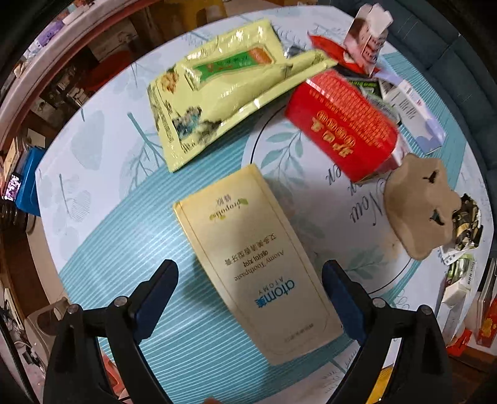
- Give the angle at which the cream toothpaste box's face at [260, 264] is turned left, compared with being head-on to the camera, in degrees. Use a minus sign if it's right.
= -7
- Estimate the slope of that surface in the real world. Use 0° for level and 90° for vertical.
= 3°
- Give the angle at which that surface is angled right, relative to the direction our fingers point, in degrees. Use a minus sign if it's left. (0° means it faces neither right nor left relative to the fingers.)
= 3
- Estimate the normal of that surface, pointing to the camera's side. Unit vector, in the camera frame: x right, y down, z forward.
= [0.06, -0.17, -0.98]
